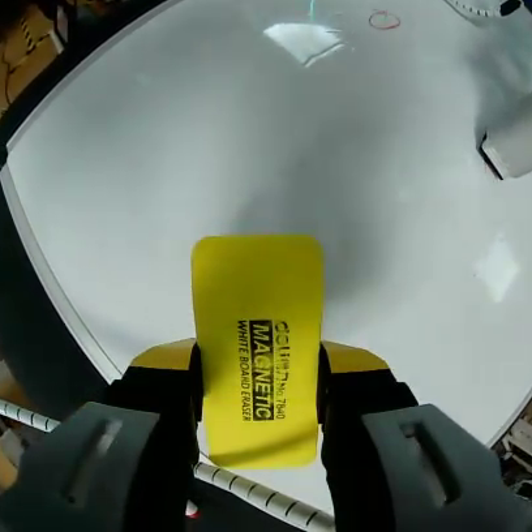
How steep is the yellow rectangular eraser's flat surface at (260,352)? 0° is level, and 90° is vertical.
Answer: 3 deg
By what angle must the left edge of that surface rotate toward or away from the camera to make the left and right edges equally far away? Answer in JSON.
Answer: {"turn": "away", "degrees": 2}
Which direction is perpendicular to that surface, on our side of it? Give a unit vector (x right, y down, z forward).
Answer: (0.05, 0.04, -1.00)
